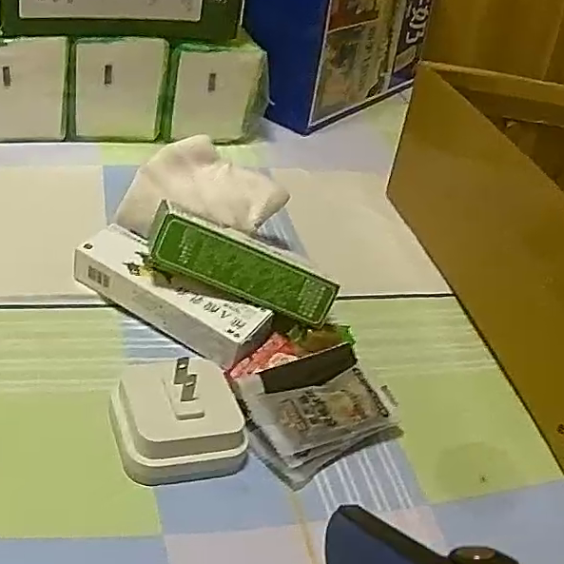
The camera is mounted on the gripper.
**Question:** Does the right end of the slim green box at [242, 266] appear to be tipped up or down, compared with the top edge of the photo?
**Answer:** Down.

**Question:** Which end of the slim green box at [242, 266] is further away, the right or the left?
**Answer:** Right.

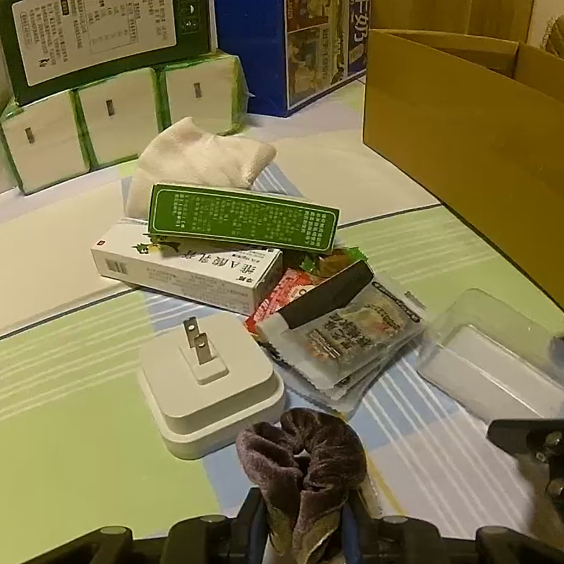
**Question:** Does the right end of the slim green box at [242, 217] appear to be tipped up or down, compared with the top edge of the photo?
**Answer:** Down.

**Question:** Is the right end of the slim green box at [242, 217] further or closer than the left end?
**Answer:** Further.

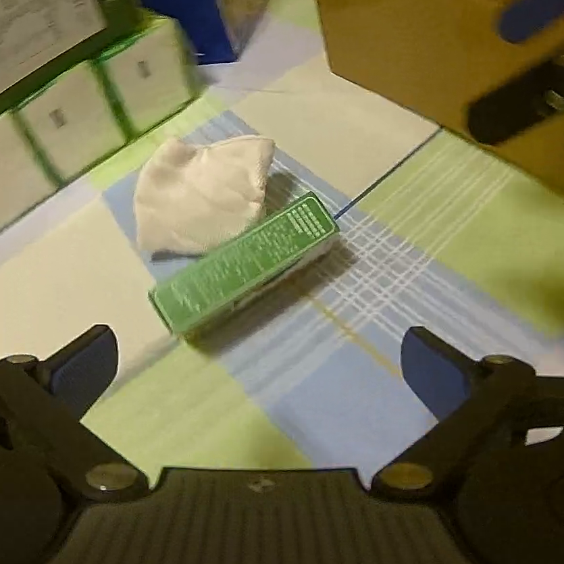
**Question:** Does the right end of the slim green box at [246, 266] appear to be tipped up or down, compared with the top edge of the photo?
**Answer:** Up.

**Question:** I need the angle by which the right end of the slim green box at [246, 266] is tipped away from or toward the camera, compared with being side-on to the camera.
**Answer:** 7° away.

